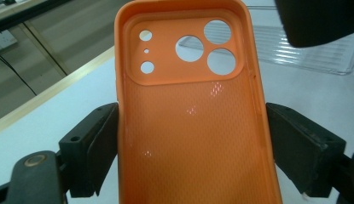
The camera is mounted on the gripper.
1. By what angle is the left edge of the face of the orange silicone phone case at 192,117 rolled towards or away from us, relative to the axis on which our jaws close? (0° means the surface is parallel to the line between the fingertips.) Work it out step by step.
Normal (right, down, forward): x=0.02, y=-0.19, z=-0.98
Line between the fingertips: x=1.00, y=0.00, z=0.02
Result: 0 degrees
